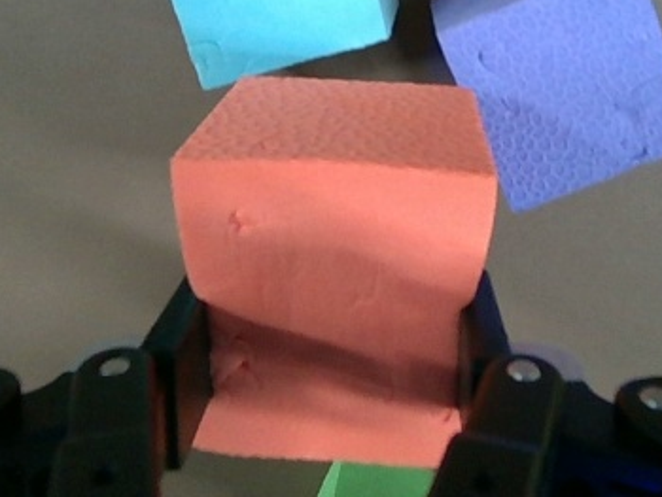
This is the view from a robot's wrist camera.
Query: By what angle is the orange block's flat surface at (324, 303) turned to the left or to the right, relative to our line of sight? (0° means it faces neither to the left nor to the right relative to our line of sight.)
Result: to the left by 7 deg
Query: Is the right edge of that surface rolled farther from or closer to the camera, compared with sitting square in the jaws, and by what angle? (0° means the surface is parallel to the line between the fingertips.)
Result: closer to the camera by 2 deg
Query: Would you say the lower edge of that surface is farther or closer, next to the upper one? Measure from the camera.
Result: farther
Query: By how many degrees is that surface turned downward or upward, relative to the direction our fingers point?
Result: downward by 12 deg
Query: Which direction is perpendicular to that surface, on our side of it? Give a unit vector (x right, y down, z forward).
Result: x=-0.10, y=0.53, z=-0.84
